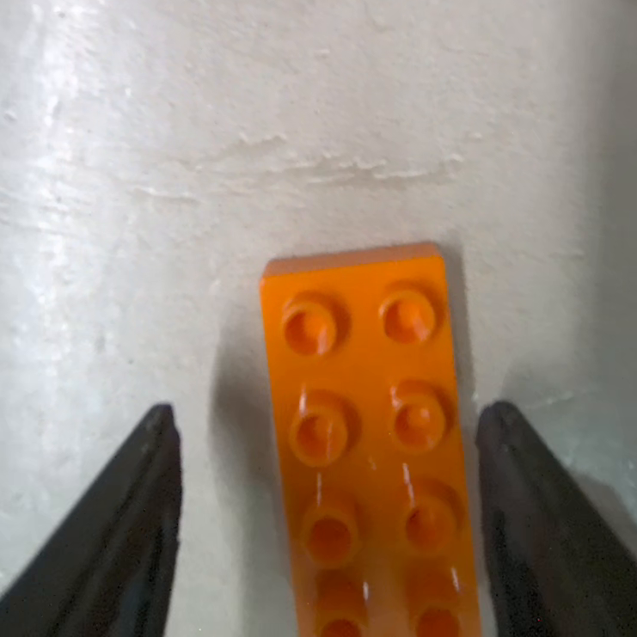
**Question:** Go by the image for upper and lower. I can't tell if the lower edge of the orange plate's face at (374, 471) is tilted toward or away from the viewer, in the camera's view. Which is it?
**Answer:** away

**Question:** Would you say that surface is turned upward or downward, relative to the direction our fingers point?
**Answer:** up

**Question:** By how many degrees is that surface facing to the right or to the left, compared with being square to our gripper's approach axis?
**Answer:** 1° right

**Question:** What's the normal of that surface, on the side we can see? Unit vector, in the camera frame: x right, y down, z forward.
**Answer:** [-0.01, 0.30, -0.96]

